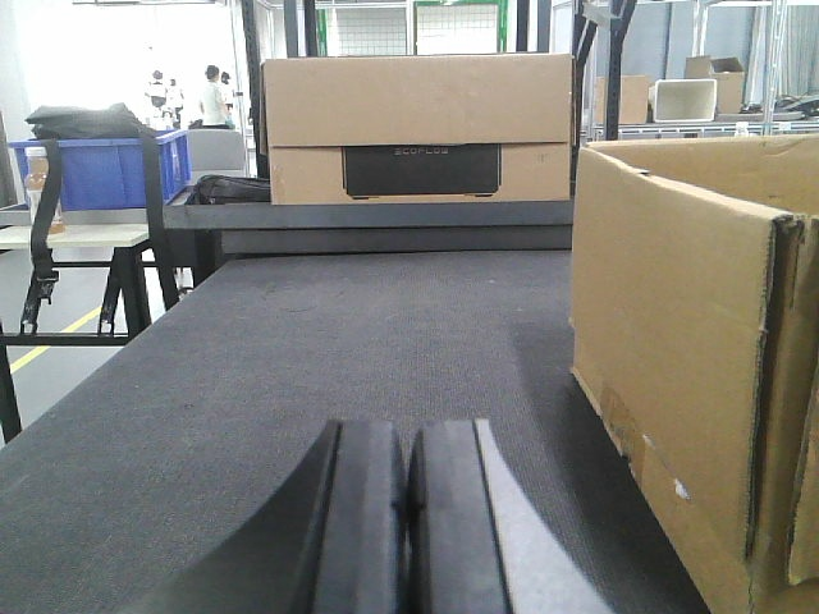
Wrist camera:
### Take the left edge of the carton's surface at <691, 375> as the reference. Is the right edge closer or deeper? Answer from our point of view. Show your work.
Normal (right, down, forward): [-1.00, 0.06, 0.03]
Result: closer

